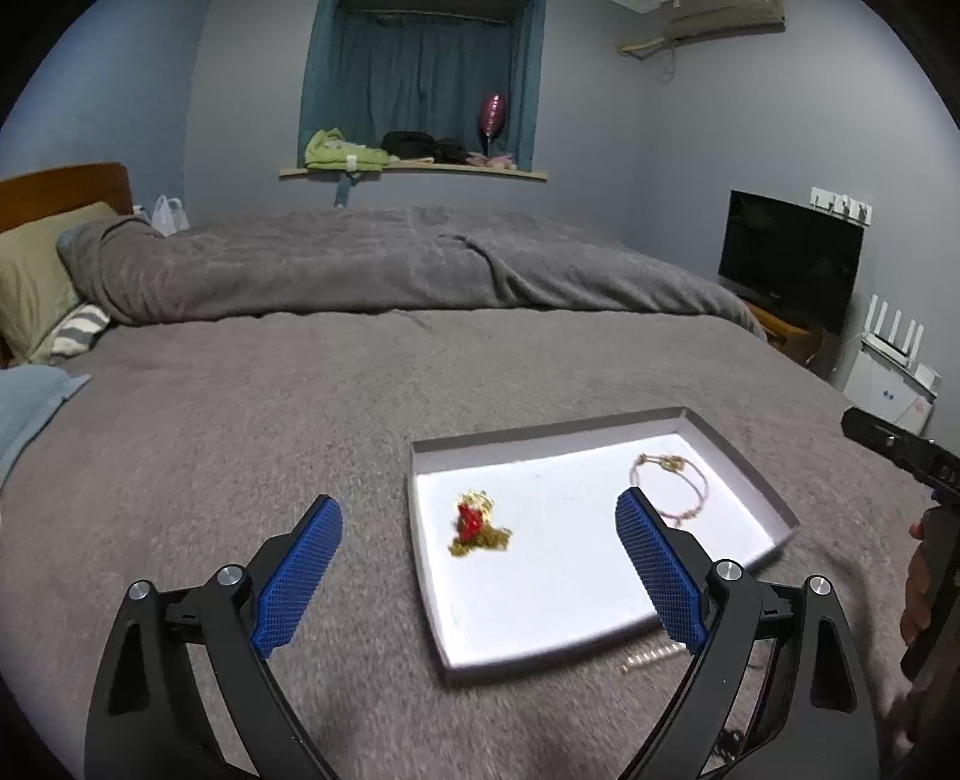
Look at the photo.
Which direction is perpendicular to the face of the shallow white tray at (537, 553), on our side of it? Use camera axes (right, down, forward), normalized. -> (0.03, -0.86, -0.52)
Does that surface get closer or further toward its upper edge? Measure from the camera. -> Further
